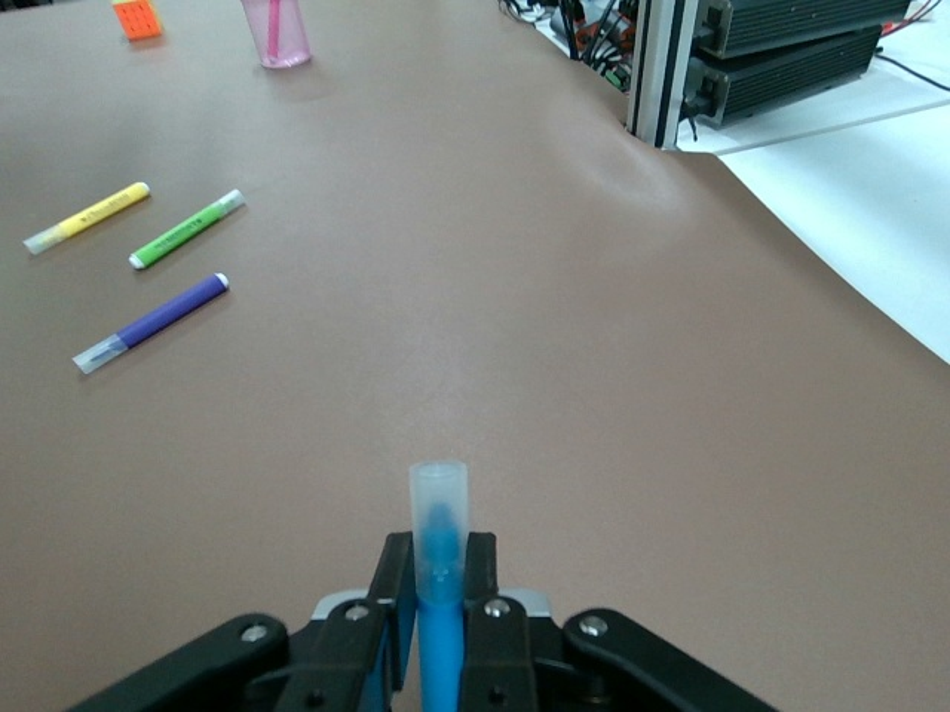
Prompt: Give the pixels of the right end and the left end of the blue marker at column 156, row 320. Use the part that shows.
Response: column 226, row 278 and column 79, row 367

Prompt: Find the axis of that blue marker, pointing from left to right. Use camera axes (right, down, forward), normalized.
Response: (0.67, -0.58, 0.46)

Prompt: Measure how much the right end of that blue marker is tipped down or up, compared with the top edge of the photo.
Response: Up by 31°

